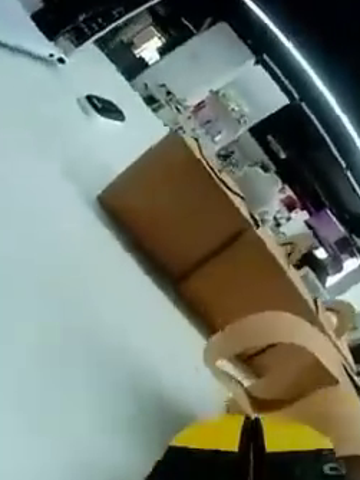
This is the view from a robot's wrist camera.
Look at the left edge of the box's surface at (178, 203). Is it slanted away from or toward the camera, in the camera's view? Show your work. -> Normal (right, down, forward): (-0.15, 0.26, -0.95)
Result: away from the camera
